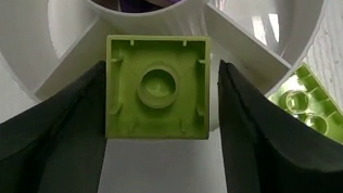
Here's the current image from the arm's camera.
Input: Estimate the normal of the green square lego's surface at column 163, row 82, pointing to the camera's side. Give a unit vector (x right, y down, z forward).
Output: [0.00, 0.06, -1.00]
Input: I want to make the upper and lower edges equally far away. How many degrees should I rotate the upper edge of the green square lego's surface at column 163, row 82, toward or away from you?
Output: Turn it 2° away from me
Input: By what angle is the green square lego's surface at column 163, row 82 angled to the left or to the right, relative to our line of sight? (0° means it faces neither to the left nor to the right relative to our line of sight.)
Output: 1° left
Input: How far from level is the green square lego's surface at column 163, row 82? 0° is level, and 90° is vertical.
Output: 9°
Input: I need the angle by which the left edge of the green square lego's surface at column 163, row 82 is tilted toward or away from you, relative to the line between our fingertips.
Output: 1° toward
